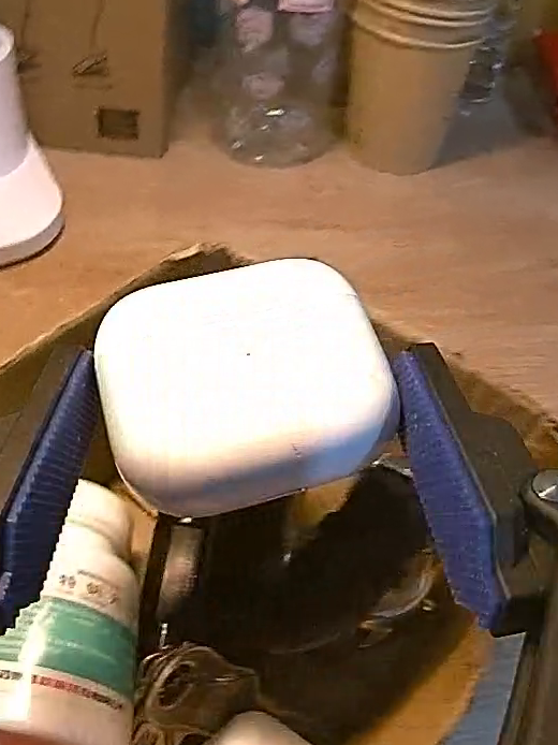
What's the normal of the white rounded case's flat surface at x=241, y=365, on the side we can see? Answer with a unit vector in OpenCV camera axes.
(0.08, -0.47, -0.88)

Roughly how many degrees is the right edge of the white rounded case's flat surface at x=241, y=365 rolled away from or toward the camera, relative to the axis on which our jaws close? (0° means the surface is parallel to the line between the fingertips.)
2° away

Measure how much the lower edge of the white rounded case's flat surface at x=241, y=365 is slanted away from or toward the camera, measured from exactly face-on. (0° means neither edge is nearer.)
29° toward

